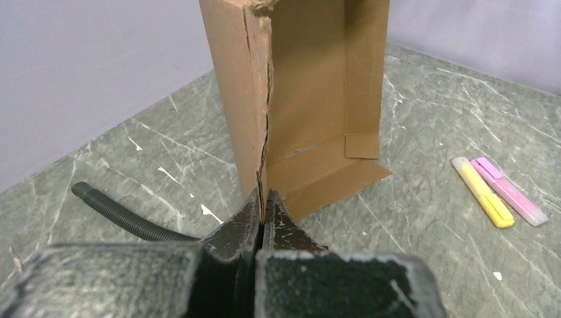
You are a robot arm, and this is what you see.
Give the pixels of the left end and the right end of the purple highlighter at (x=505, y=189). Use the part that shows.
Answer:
(x=474, y=158) and (x=541, y=223)
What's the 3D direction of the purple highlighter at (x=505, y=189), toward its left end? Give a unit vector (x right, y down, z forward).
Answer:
[-0.35, -0.73, 0.58]
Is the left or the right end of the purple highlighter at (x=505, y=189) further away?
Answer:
Left
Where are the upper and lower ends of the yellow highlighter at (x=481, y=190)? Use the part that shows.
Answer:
(x=456, y=157) and (x=508, y=227)
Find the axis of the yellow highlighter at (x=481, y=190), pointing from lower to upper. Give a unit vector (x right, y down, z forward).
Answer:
[-0.13, -0.73, 0.67]
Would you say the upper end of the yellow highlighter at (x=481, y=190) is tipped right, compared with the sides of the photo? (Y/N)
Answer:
N
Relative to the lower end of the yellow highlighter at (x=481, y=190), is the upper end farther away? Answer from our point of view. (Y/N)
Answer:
Y
